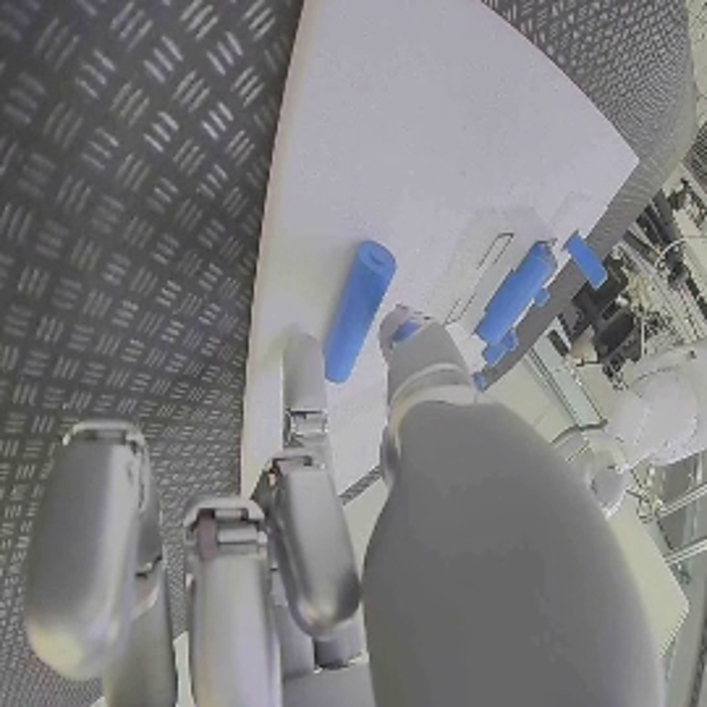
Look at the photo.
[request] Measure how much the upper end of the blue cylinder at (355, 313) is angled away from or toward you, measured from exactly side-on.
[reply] 40° toward me
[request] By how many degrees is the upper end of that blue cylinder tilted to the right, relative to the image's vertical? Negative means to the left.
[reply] 21
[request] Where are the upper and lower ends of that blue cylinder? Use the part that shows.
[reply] (381, 245) and (330, 380)
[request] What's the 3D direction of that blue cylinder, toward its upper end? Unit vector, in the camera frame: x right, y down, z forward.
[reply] x=0.33, y=-0.65, z=-0.69
